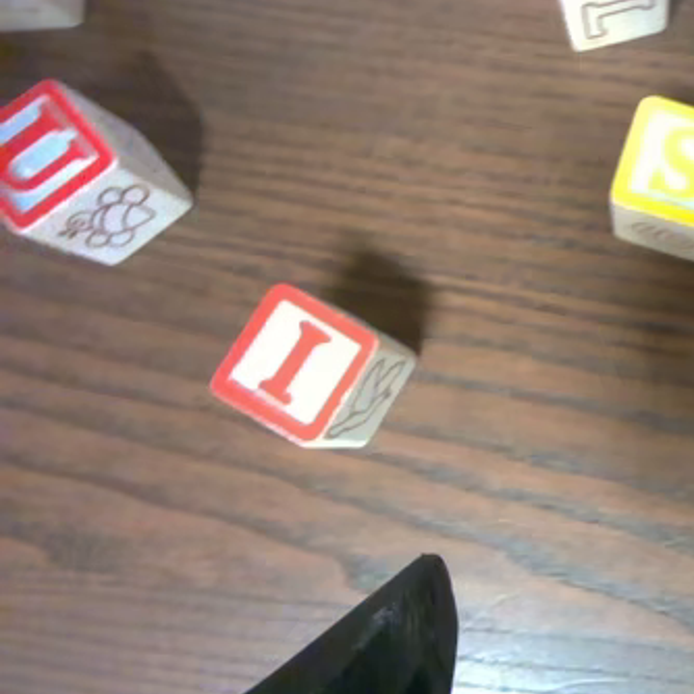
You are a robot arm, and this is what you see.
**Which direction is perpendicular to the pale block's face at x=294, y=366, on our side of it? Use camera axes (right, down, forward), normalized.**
x=-0.39, y=-0.16, z=-0.91

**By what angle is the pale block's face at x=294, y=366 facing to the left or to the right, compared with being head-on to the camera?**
27 degrees to the left

